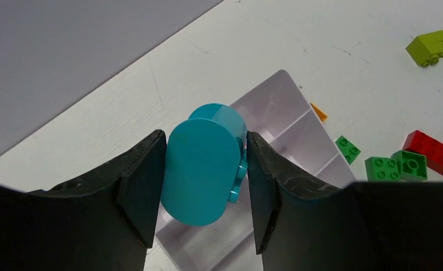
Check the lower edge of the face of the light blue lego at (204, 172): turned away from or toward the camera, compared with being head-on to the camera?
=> Away.
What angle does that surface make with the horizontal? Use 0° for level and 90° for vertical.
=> 38 degrees.
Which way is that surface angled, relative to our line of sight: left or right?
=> Left.
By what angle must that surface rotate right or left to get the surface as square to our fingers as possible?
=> Turn it right by 11 degrees.
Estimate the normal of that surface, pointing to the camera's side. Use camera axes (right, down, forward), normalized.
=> [-0.13, 0.27, -0.95]
